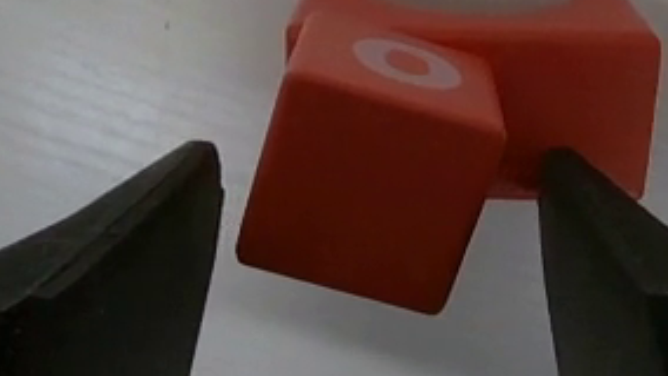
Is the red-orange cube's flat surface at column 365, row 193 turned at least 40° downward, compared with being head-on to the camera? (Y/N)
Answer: N
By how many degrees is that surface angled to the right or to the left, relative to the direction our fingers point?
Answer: 1° right.
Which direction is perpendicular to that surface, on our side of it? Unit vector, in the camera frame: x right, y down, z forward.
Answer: [-0.07, 0.43, -0.90]
